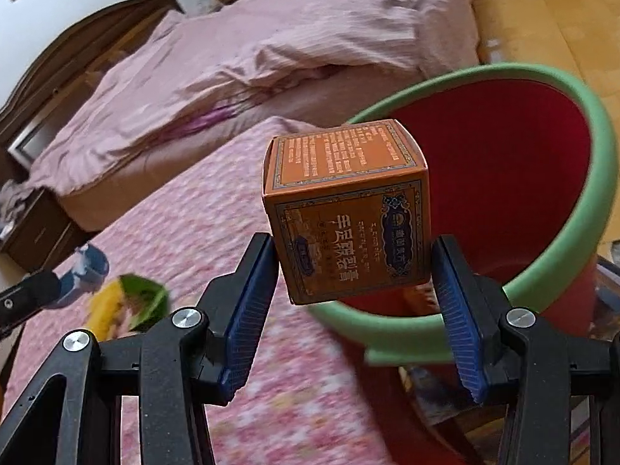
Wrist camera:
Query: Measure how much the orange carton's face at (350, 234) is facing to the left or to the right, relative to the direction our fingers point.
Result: 7° right
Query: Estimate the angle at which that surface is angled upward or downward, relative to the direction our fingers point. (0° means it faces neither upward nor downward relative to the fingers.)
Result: 5° down
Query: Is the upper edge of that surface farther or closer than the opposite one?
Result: Closer
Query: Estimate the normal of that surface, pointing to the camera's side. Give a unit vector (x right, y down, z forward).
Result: (0.02, 0.55, -0.84)
